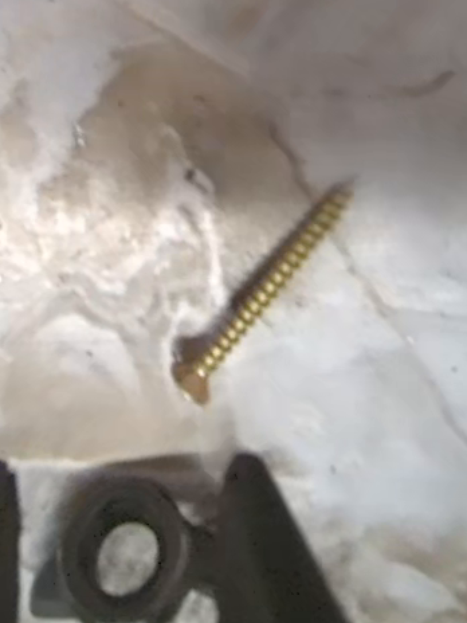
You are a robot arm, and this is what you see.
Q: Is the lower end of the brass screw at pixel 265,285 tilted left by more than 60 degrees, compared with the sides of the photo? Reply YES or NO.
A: NO
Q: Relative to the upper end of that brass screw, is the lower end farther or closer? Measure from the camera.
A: Farther.
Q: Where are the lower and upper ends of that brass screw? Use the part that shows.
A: 180,388 and 348,185
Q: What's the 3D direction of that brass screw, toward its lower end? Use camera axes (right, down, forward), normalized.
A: x=-0.62, y=0.67, z=0.39
